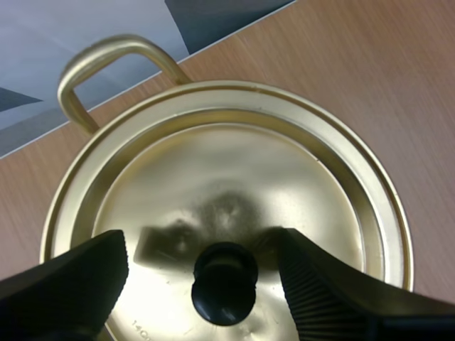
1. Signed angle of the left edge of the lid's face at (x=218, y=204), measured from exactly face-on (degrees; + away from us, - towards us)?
4
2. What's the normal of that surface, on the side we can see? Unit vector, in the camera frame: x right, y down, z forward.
[-0.05, -0.06, -1.00]
